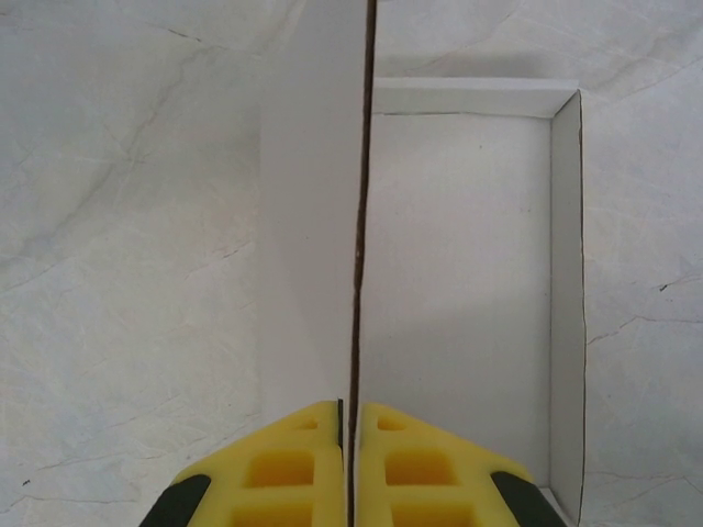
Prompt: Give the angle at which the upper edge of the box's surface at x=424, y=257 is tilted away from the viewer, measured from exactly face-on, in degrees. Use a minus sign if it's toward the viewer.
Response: -2

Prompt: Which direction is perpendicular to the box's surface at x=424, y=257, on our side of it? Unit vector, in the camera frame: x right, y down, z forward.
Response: (0.00, 0.04, -1.00)

